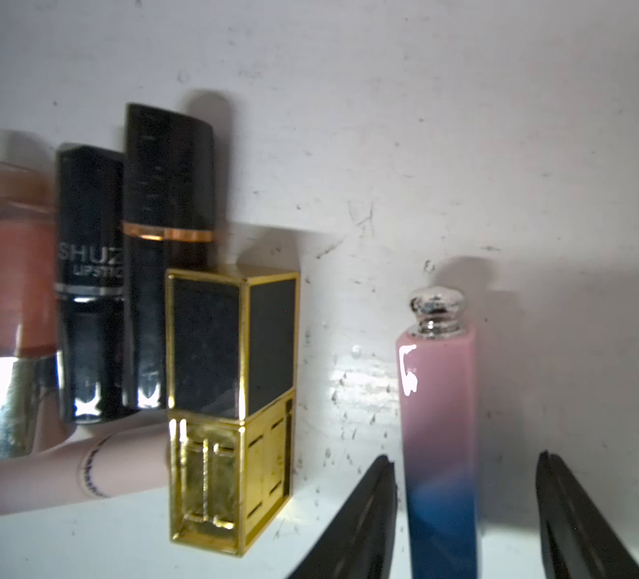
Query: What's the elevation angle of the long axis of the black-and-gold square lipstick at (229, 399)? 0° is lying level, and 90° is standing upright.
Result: 0 degrees
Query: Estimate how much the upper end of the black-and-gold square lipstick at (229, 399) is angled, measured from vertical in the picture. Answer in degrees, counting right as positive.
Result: 2
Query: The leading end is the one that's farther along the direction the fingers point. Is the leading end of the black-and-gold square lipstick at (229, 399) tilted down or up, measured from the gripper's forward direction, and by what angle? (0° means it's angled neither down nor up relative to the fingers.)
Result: 72 degrees up
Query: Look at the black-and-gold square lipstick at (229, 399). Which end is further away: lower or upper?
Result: Lower
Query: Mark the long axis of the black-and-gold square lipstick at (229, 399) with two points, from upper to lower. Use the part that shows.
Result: (233, 265) and (225, 560)
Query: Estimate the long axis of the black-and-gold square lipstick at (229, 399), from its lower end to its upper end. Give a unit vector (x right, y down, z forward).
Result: x=0.06, y=-0.98, z=-0.19
